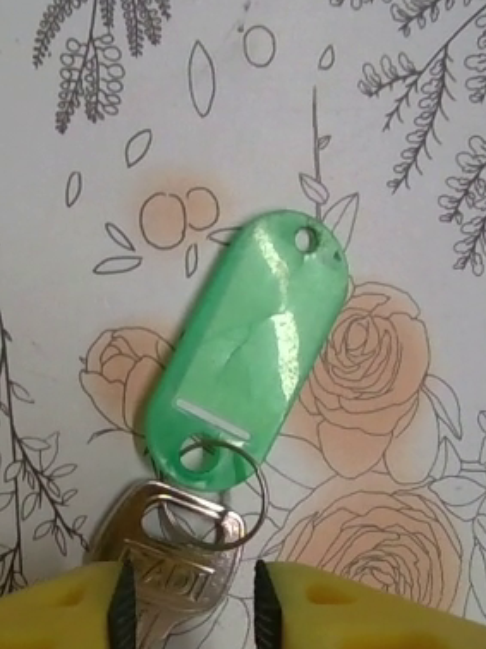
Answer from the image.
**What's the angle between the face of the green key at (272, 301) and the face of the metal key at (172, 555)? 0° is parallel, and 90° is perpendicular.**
6°.

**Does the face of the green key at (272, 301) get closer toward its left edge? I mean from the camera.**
Yes.

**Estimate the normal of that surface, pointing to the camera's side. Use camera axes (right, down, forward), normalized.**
[0.31, -0.02, -0.95]

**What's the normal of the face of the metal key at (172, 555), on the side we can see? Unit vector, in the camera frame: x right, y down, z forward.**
[0.35, 0.07, -0.93]

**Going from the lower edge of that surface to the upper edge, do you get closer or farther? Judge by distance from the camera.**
Closer.

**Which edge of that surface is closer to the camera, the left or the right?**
Left.

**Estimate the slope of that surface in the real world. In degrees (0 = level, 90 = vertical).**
3°.

